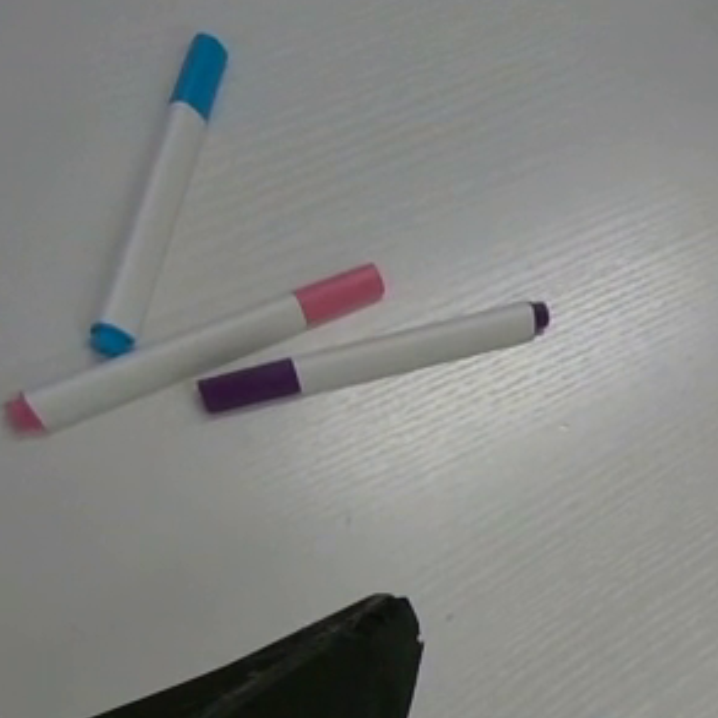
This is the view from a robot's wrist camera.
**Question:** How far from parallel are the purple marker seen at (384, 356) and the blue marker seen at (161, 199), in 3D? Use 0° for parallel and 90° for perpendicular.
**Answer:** 60 deg

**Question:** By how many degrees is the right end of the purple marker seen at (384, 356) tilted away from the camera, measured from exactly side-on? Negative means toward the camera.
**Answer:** 9

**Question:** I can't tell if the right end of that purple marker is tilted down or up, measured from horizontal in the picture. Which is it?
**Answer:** Up

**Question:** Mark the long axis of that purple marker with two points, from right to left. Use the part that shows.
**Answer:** (550, 317) and (202, 400)

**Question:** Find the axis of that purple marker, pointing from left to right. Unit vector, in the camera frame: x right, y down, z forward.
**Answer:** x=0.96, y=-0.26, z=0.13

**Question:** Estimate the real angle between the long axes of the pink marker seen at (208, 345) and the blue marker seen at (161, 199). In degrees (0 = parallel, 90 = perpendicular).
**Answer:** 49 deg

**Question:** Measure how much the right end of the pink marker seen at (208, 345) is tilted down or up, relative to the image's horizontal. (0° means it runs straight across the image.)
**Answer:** 22 deg up

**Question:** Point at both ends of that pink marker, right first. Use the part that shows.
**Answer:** (380, 277) and (11, 424)

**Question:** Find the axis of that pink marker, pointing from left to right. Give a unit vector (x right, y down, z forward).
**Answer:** x=0.89, y=-0.42, z=0.18

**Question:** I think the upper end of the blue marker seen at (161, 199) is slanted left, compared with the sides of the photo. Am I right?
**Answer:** Nope

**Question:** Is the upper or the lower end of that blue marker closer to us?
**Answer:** Lower

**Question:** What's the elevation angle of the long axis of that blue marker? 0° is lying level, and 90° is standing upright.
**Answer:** 1 deg

